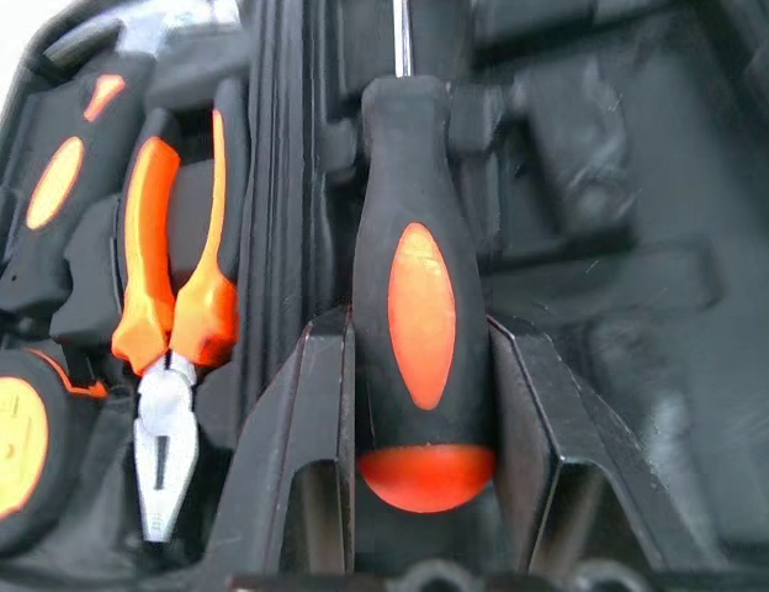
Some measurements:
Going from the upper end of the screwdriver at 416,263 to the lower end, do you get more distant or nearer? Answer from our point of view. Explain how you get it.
Ends: lower 436,511; upper 394,0
Axis, upper to lower (right, down, forward): (0.05, 0.93, -0.36)
Result: Nearer.
